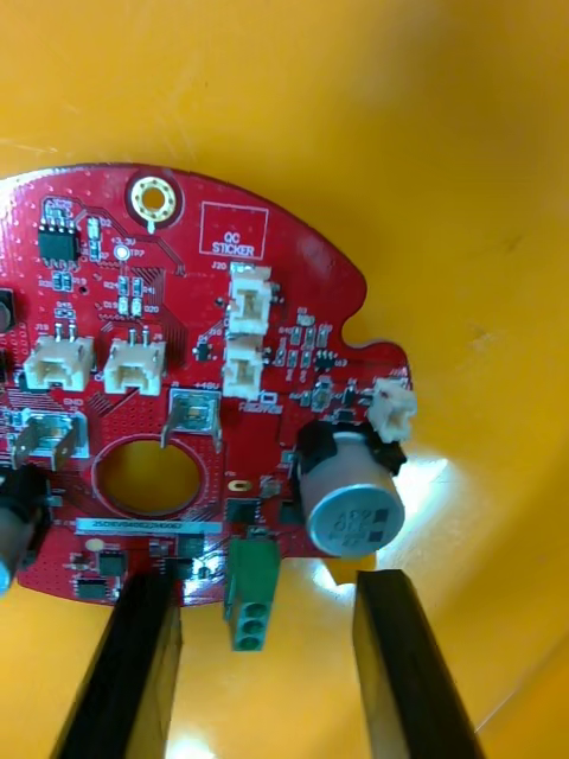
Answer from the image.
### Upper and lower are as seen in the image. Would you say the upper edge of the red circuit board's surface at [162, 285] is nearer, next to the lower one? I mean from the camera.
Yes

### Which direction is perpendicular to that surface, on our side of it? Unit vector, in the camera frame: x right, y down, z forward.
x=0.13, y=0.45, z=-0.89

